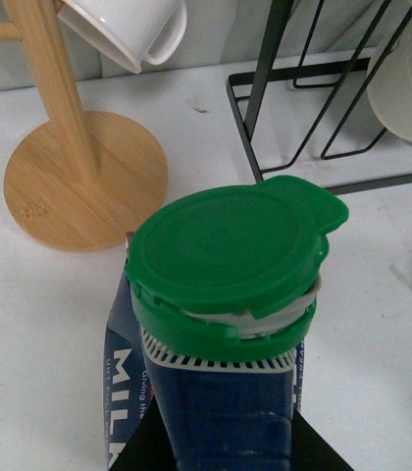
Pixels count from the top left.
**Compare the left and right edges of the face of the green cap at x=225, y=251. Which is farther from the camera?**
Left.

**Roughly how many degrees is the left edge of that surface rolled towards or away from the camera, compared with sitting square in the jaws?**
Away by 14°.

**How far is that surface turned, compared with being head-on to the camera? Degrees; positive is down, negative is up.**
-42

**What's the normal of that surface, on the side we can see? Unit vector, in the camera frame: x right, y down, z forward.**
x=-0.14, y=-0.69, z=-0.71

